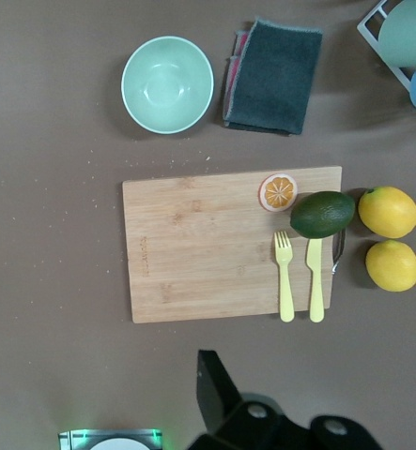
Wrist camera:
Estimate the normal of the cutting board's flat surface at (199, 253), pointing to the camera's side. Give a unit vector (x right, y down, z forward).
[0.22, 0.26, -0.94]
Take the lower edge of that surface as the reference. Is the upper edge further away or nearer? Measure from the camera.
Nearer
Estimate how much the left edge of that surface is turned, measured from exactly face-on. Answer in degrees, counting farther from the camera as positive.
-12
